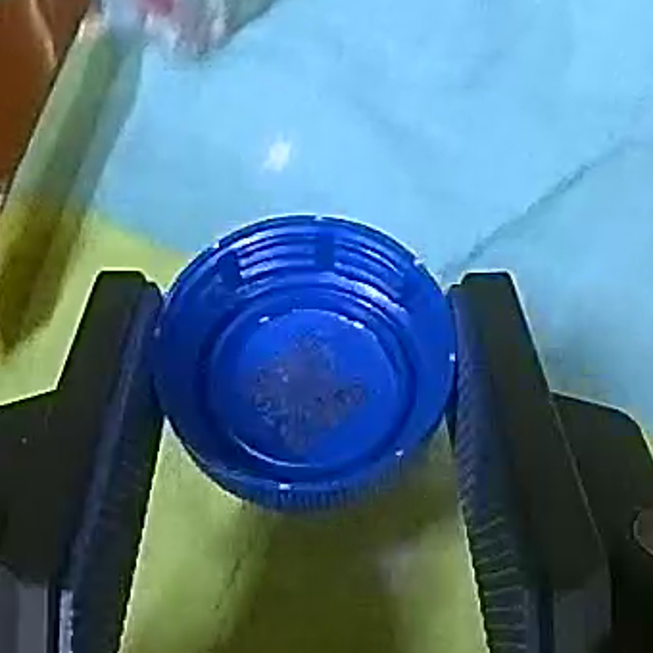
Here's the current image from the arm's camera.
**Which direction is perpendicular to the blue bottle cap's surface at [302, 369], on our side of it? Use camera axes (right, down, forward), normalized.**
(-0.06, -0.23, -0.97)

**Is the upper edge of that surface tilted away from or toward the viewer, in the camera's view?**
away

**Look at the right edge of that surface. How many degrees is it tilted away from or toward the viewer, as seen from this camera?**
5° toward

